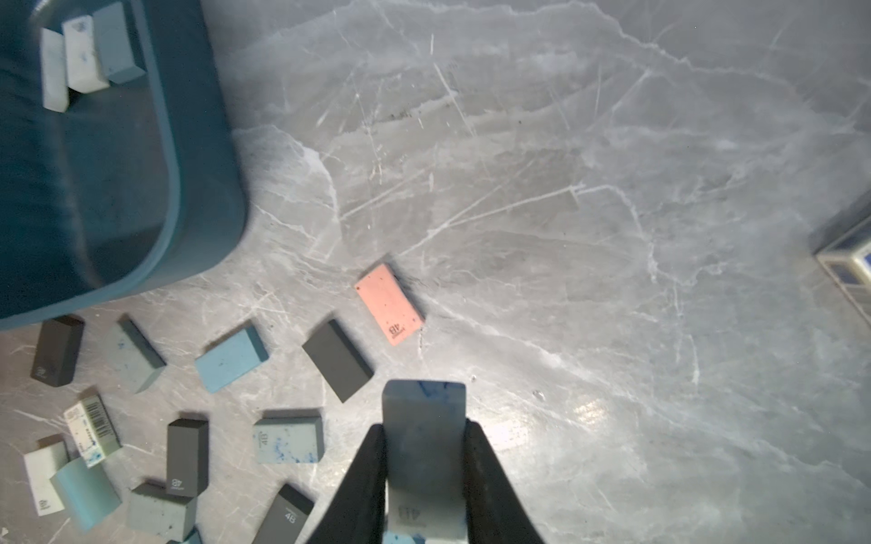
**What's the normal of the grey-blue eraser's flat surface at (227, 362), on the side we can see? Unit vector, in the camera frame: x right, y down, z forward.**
x=-0.08, y=0.03, z=-1.00

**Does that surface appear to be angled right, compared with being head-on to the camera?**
no

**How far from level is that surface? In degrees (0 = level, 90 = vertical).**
1°

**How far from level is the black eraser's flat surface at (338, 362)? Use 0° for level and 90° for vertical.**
1°

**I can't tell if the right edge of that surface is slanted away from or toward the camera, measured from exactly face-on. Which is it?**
toward the camera

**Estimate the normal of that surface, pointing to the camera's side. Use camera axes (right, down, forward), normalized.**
x=-0.10, y=0.03, z=-0.99

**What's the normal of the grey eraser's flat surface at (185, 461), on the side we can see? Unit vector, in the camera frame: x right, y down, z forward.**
x=-0.08, y=0.01, z=-1.00

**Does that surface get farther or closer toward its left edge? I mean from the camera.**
farther

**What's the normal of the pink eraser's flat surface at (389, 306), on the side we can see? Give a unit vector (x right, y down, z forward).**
x=-0.09, y=0.01, z=-1.00

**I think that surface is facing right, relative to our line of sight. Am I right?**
no

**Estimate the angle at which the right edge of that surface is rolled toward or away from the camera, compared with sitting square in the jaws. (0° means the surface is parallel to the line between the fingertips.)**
toward the camera by 7°

